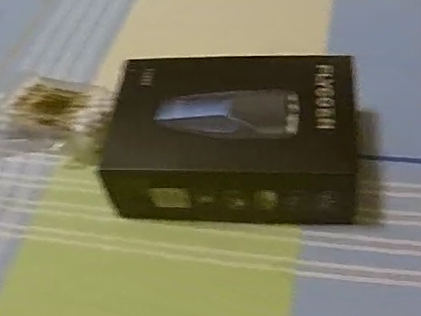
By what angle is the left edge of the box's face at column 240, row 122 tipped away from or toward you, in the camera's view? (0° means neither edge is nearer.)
6 degrees away
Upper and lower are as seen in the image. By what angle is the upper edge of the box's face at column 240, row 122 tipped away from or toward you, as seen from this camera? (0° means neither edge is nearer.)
40 degrees away
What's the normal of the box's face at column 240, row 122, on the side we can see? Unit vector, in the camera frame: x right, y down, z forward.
(-0.12, -0.59, -0.80)
